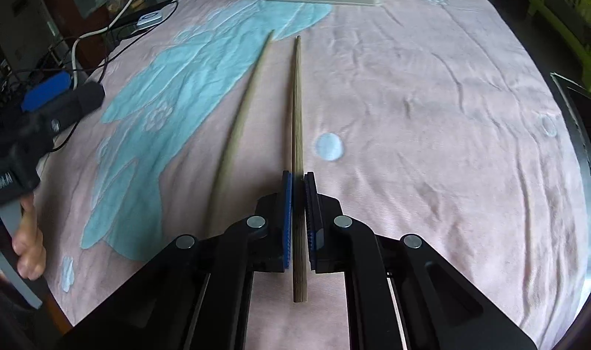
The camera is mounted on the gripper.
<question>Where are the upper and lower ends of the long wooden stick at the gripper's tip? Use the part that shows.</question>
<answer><296, 36> and <299, 302></answer>
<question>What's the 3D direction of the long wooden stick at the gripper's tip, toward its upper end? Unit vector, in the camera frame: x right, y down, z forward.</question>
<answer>(0.00, -0.89, 0.46)</answer>
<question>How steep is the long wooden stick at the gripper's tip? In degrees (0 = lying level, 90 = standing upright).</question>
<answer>2°</answer>
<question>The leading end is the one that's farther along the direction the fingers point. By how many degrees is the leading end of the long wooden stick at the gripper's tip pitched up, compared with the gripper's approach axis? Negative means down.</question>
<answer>35</answer>
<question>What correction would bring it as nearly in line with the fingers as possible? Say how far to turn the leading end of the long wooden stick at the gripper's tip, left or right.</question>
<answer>0°</answer>
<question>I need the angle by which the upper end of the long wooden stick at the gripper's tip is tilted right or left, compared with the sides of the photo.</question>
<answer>Left by 1°</answer>
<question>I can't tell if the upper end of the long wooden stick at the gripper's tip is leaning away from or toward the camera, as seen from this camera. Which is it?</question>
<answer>Away from the camera</answer>
